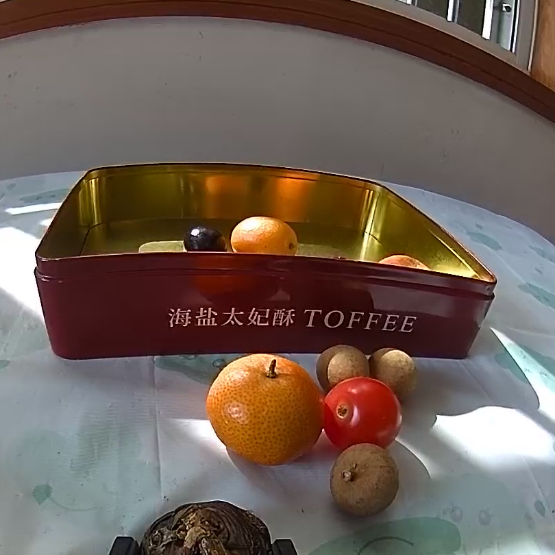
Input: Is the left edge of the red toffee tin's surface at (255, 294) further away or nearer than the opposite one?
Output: nearer
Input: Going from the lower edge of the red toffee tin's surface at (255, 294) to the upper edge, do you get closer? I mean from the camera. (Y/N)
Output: Y
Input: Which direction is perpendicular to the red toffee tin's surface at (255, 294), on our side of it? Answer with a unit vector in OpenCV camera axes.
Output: [0.22, 0.45, -0.86]
